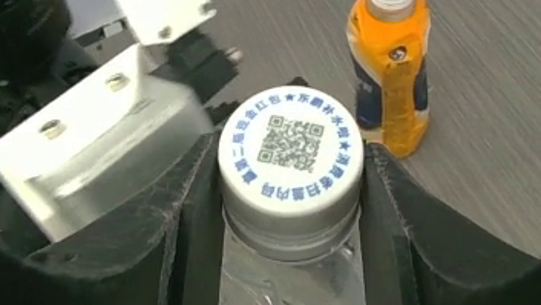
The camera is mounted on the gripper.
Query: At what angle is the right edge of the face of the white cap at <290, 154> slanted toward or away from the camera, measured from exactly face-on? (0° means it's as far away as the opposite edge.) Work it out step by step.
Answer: Normal (right, down, forward): (-0.06, -0.43, -0.90)
Result: 2° toward the camera
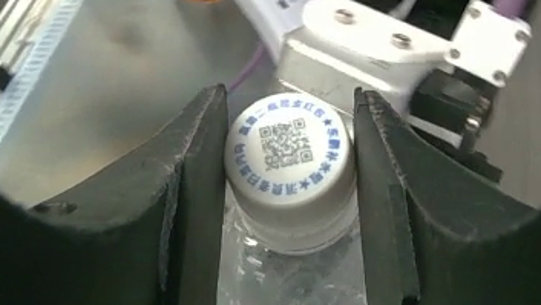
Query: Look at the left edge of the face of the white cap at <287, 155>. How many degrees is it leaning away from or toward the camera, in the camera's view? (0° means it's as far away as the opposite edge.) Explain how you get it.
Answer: Normal (right, down, forward): (-0.09, -0.49, -0.87)
Result: 4° away from the camera
